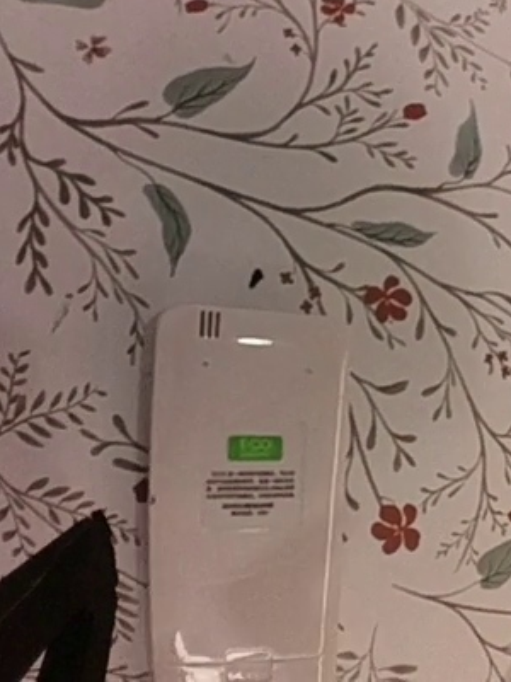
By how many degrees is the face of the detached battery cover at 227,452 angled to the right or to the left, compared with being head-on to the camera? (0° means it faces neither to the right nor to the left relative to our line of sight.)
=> 8 degrees right
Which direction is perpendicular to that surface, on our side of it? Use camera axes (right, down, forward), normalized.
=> [0.19, 0.01, -0.98]
